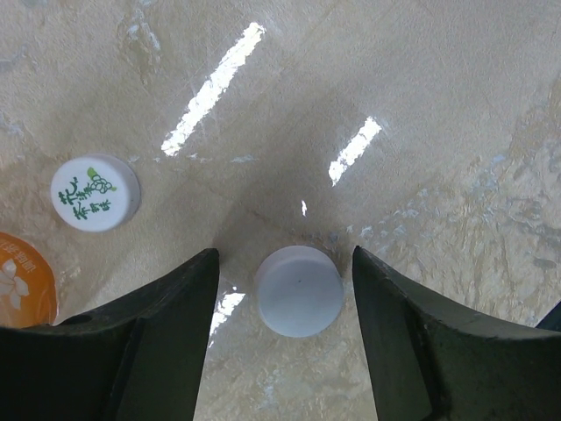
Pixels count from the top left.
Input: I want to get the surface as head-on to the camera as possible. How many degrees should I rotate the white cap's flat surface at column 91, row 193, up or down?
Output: turn it 11° up
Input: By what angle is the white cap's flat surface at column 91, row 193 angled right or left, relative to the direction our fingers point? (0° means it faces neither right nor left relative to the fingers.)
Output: 8° right
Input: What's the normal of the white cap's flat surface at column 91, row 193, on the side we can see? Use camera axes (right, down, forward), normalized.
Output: [0.09, 0.22, -0.97]
